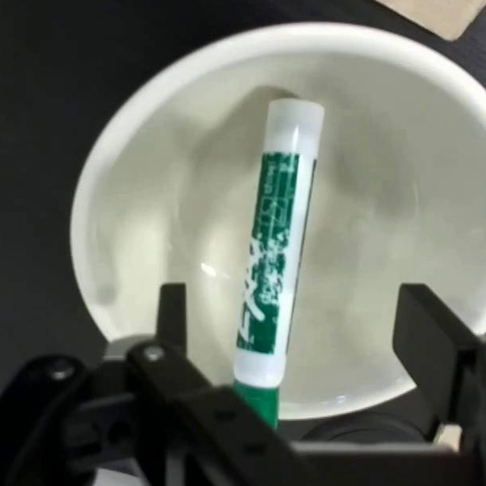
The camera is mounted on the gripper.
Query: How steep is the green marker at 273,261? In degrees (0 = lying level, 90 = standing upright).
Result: 25 deg.
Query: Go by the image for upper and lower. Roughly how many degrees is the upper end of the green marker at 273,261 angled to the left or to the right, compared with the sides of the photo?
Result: Right by 8 deg.
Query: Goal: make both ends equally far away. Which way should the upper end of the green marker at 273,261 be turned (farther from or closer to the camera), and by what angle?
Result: Turn it farther from the camera by 7 deg.
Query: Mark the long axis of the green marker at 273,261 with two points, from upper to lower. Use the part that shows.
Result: 296,98 and 250,423
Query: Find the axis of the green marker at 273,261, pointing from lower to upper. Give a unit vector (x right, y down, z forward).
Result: [0.13, -0.99, -0.10]
